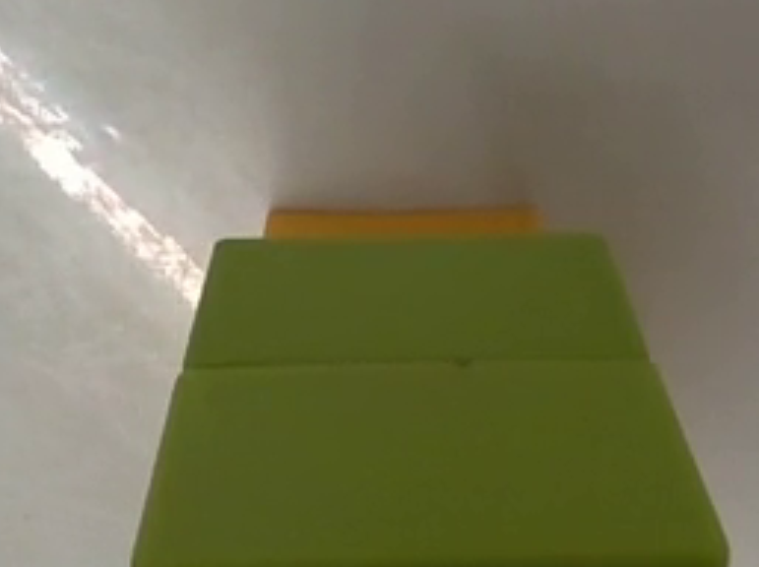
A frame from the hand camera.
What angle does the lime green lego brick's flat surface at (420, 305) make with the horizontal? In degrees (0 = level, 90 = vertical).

90°.

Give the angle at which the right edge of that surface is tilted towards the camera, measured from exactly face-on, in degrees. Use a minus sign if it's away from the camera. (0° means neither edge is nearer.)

2

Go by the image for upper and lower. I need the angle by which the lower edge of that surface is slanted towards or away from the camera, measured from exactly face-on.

Towards by 60°.

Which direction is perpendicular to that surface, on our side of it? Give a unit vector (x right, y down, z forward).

(-0.03, -0.87, -0.49)

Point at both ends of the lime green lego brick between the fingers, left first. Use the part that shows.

(189, 300) and (643, 300)

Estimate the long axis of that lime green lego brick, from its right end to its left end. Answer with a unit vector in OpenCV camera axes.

(-1.00, 0.00, 0.07)

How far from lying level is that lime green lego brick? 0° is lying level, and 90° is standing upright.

3°.

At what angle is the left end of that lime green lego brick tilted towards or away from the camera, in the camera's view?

Away by 2°.

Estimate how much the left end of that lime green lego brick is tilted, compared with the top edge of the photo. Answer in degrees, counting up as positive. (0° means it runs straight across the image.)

0

